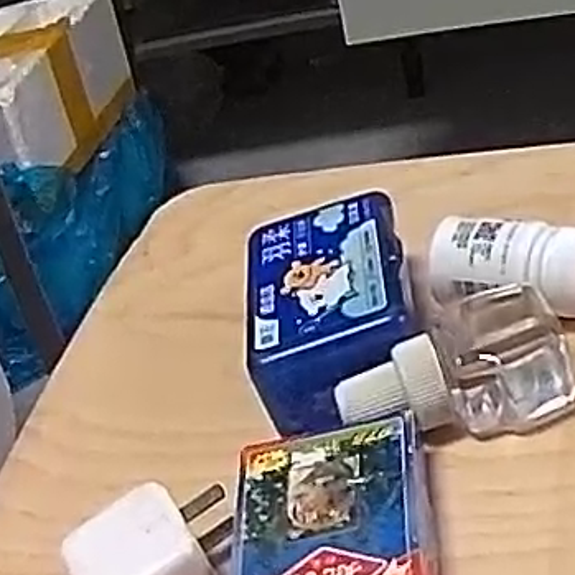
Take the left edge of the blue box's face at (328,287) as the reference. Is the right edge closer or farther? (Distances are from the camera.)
closer

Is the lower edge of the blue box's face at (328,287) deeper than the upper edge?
nope

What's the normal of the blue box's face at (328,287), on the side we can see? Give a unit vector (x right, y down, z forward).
(-0.31, -0.81, -0.49)

